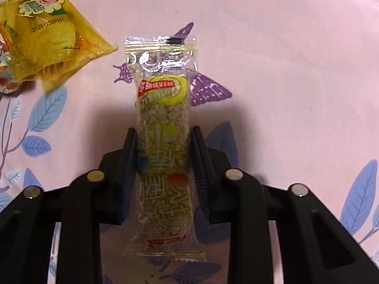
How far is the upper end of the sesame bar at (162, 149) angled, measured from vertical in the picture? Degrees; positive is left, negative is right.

1

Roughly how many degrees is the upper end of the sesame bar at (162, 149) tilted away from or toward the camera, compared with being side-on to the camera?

5 degrees away

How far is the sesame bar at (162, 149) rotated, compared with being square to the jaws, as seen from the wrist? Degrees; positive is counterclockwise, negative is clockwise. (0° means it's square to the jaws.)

1

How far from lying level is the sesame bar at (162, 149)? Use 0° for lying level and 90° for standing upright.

1 degree

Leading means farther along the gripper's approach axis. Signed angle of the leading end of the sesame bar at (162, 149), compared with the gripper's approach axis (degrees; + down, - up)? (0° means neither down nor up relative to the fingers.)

-53

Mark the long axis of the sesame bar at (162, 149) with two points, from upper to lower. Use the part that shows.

(161, 35) and (164, 262)

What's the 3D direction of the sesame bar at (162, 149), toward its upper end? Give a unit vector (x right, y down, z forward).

x=-0.04, y=-0.99, z=0.10

